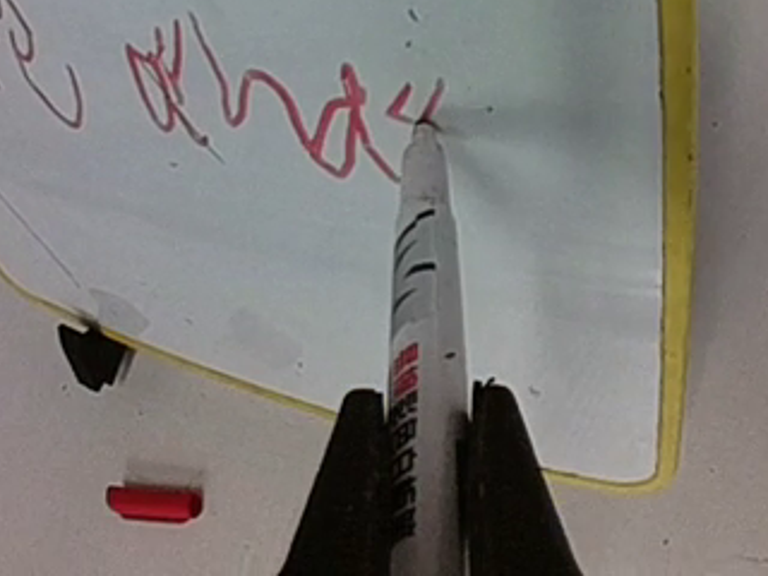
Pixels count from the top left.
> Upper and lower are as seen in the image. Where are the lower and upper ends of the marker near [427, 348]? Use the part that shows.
[428, 575] and [426, 121]
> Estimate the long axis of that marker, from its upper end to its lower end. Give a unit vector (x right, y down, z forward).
(-0.04, 0.58, -0.82)
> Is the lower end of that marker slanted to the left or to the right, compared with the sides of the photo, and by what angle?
0 degrees
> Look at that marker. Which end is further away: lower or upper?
upper
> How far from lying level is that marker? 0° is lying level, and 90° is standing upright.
39 degrees
